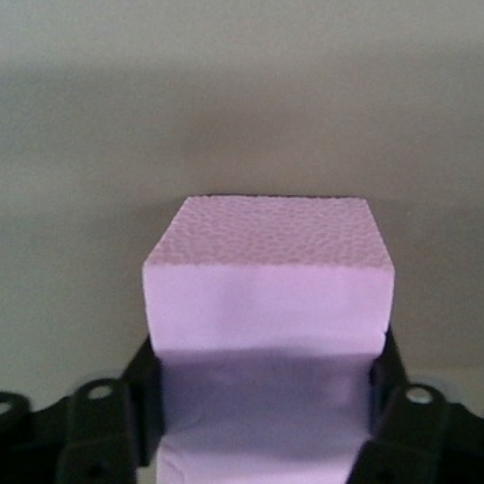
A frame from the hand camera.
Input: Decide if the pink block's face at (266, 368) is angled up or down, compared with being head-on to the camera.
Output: down
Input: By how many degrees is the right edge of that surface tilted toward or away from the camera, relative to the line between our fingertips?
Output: 1 degree away from the camera
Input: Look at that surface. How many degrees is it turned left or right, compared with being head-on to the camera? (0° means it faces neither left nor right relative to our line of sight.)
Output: 3 degrees left
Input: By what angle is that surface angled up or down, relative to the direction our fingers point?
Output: 9 degrees down
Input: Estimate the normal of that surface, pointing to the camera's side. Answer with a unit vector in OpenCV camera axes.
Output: [-0.09, 0.39, -0.92]
